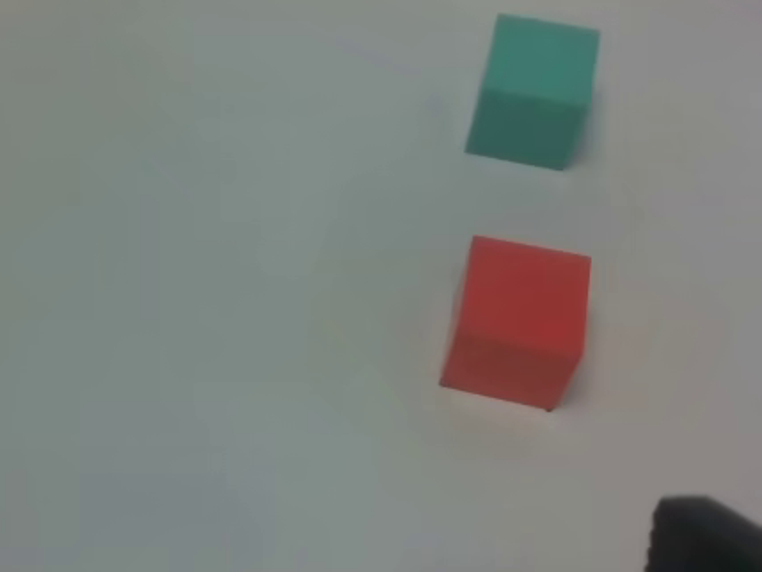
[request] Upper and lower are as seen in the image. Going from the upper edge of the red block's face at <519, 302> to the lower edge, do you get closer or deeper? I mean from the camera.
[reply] Closer.
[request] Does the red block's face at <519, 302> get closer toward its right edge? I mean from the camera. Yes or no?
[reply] No.
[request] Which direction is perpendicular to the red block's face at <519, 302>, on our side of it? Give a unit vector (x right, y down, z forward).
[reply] x=0.08, y=-0.54, z=-0.84
